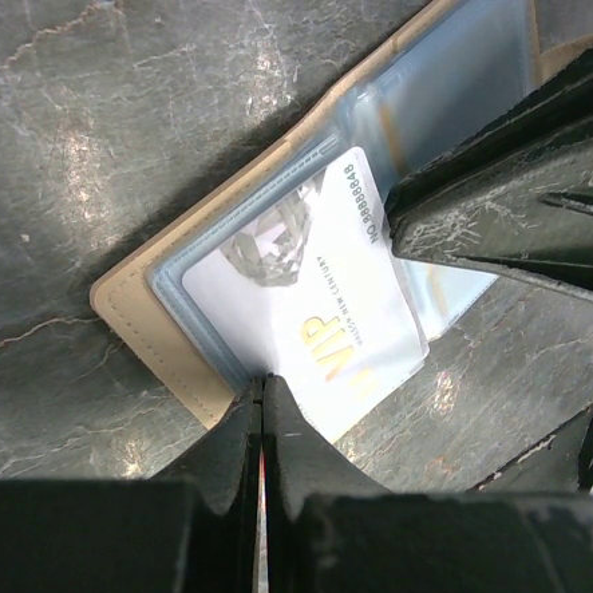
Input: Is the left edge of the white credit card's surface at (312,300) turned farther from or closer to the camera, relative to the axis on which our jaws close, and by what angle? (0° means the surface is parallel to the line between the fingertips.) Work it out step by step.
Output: Normal (right, down, forward): [0.52, 0.42, -0.74]
Line between the fingertips: [1.00, 0.00, 0.05]
Result: 29 degrees closer
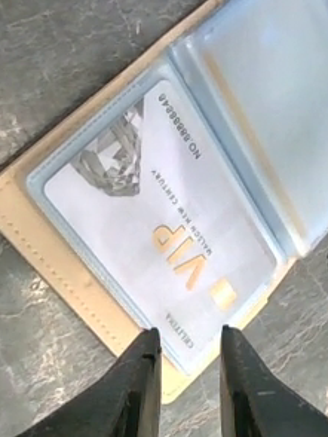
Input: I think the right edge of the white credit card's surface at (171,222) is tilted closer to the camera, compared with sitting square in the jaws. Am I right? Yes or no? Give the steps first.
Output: Normal (right, down, forward): [0.51, 0.16, -0.85]
Line between the fingertips: [1.00, -0.01, -0.05]
Result: no
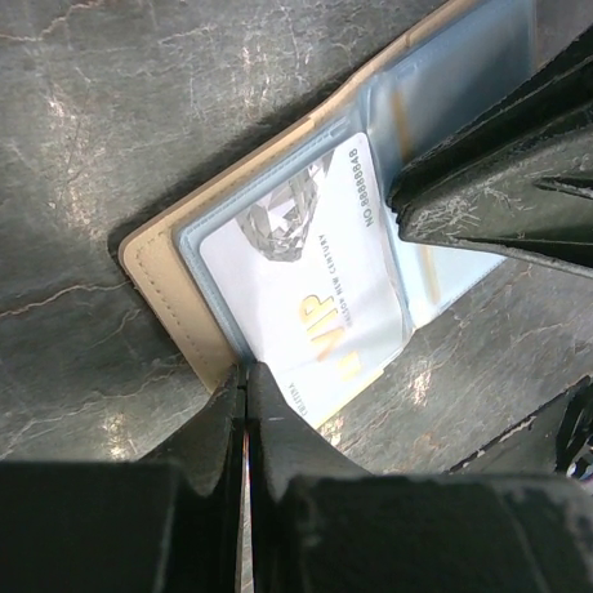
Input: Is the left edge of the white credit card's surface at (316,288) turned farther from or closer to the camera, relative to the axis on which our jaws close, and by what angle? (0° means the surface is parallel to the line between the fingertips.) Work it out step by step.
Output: Normal (right, down, forward): [0.61, 0.35, -0.71]
Line between the fingertips: [1.00, 0.00, 0.09]
Result: 33 degrees closer
